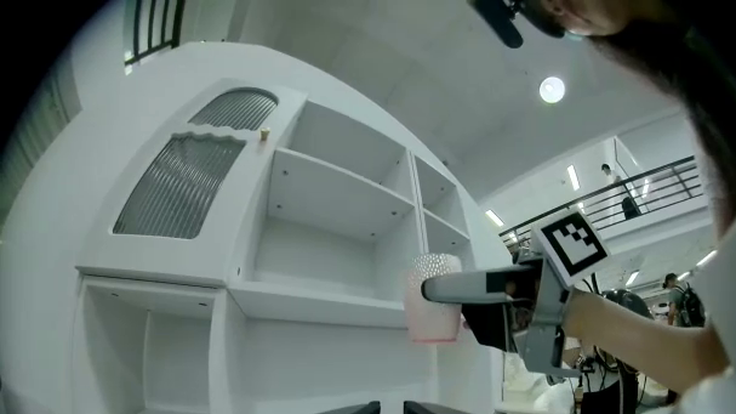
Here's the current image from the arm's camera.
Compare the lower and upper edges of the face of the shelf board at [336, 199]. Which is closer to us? upper
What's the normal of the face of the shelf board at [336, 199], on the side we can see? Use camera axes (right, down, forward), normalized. (-0.02, 0.72, -0.69)
